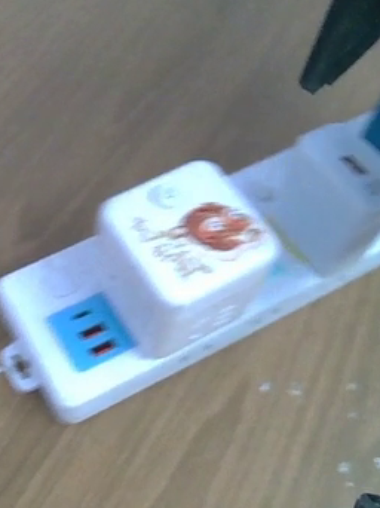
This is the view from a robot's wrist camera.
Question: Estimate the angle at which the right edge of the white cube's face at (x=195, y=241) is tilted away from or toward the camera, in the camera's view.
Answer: Away by 12°

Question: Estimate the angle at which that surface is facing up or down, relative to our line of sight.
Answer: Up by 35°

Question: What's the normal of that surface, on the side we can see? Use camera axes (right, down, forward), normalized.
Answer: [0.17, -0.55, -0.82]

